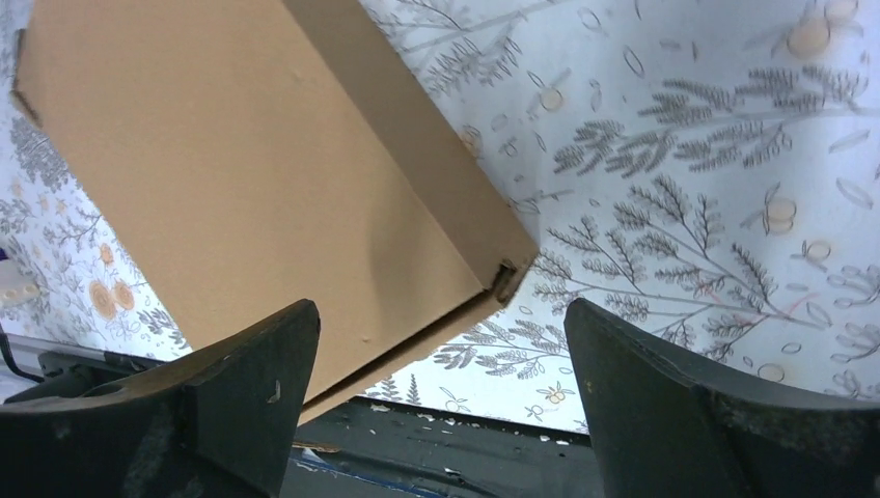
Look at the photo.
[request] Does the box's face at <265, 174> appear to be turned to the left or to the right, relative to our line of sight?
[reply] Left.
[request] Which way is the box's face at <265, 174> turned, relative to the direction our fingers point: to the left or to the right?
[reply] Left.
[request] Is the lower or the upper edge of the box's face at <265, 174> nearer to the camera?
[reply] Upper.
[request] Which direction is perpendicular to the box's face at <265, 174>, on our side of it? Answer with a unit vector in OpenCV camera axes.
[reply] (-0.43, 0.26, -0.87)
